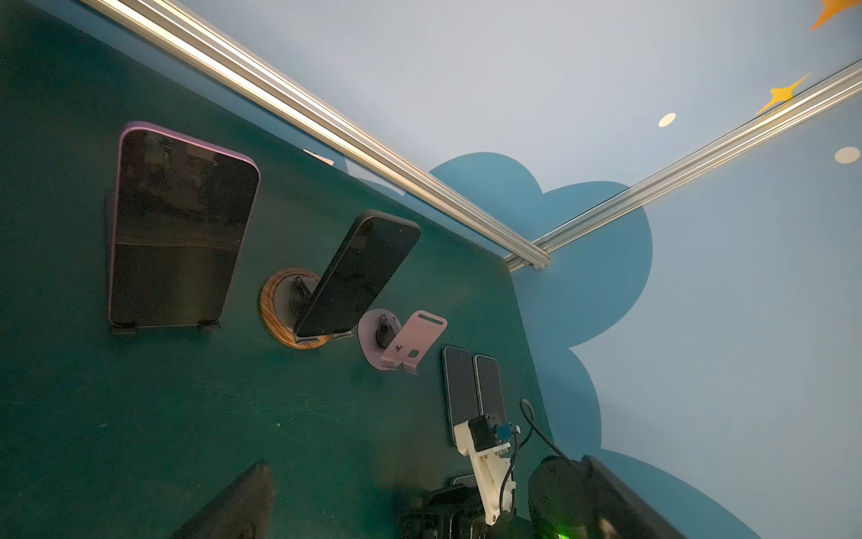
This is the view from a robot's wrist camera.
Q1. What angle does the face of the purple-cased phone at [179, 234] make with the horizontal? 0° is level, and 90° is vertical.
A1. 64 degrees.

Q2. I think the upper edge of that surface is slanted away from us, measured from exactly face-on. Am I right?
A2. No.

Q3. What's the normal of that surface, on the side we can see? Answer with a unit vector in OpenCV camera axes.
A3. x=0.53, y=0.64, z=-0.56

